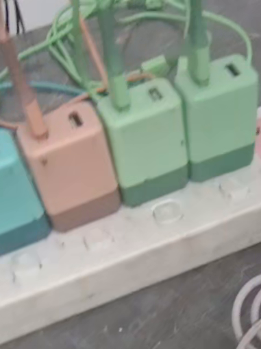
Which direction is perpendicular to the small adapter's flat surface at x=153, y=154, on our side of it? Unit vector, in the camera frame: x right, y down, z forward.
[0.32, 0.48, -0.82]
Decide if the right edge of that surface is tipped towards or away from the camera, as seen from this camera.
away
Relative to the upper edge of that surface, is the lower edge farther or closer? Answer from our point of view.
farther
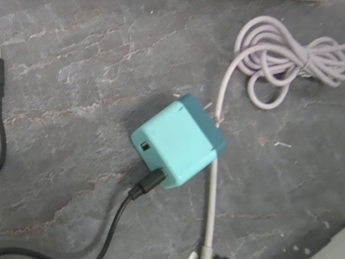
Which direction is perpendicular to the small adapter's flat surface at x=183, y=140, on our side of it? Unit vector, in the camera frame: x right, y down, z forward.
[0.43, -0.26, -0.86]
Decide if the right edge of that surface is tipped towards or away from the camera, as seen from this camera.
away
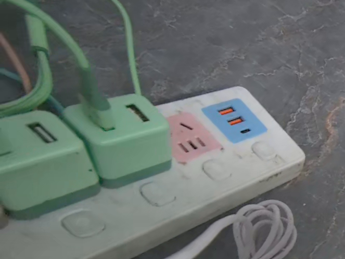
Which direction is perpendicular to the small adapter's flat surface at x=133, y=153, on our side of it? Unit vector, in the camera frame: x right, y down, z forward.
[0.52, 0.67, -0.53]
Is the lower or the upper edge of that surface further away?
lower
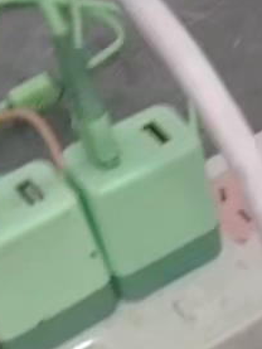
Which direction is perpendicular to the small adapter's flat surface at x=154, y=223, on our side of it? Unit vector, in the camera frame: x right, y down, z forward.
[0.43, 0.45, -0.79]
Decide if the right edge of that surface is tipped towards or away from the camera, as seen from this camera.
away
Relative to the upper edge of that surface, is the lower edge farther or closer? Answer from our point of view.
farther
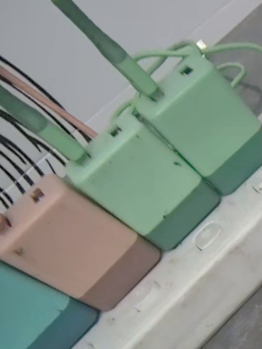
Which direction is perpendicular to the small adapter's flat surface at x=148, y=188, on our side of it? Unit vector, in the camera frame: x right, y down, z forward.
[0.16, 0.23, -0.96]
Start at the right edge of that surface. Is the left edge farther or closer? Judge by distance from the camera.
closer
